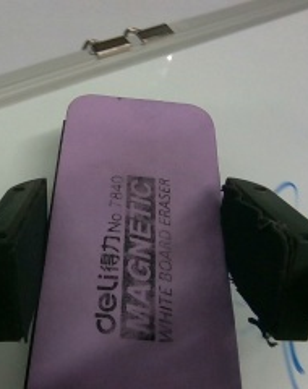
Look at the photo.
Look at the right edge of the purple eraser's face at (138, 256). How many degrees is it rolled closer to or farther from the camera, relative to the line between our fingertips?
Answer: farther by 3°
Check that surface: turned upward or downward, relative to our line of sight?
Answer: up
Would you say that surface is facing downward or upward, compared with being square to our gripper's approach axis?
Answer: up
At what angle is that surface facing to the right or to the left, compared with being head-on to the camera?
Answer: right by 8°
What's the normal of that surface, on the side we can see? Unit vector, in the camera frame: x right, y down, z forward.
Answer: (0.18, -0.37, -0.91)
